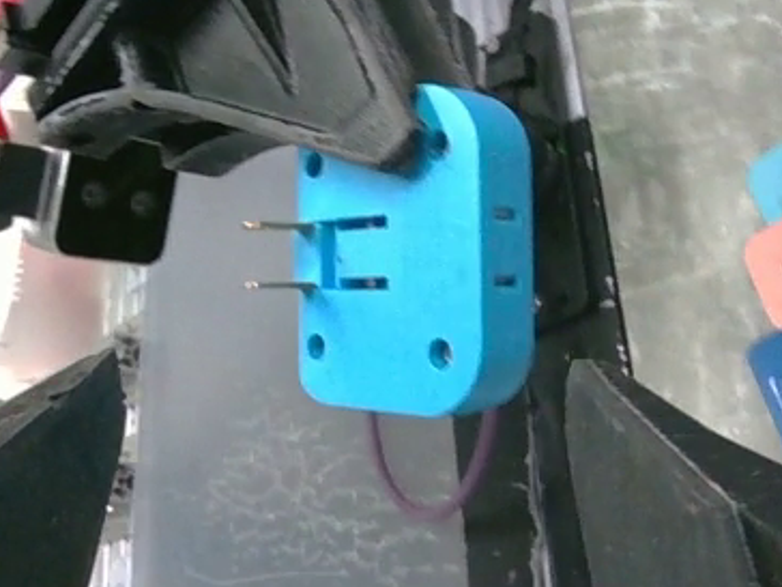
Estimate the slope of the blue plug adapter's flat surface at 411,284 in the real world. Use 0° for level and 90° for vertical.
13°.
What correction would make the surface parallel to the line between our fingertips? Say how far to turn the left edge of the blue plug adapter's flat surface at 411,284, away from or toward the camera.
Turn it 45° toward the camera.
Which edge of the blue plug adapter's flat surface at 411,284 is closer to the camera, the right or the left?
The right edge.
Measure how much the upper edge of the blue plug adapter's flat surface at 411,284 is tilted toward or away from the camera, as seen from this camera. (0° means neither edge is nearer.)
1° away from the camera.
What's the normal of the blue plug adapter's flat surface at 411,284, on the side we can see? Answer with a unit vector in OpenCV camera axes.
[-0.70, -0.01, -0.71]
